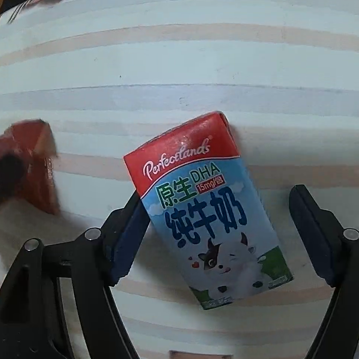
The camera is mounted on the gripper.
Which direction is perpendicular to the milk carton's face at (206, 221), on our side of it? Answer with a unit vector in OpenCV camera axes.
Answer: [-0.21, 0.08, -0.97]
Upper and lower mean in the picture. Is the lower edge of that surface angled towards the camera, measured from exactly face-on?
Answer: nope
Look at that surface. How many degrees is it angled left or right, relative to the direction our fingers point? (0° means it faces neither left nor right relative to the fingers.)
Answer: 2 deg left
